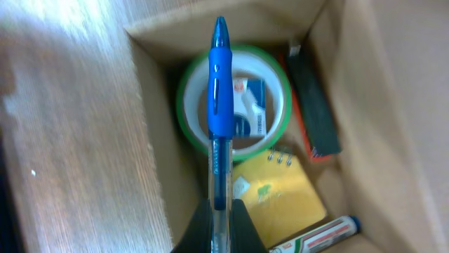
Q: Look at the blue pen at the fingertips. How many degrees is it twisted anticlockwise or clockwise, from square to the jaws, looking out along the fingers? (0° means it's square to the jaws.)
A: 0 degrees
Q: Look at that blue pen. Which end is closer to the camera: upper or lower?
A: Lower
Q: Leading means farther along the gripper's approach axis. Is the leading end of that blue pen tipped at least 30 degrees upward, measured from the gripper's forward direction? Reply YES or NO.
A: YES
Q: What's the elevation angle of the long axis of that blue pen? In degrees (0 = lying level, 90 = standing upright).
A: 8 degrees
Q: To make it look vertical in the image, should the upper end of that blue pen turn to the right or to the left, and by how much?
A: 0 degrees
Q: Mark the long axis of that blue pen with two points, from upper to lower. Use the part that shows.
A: (221,17) and (220,251)
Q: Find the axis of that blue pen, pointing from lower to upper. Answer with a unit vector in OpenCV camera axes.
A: (0.00, -0.98, 0.20)
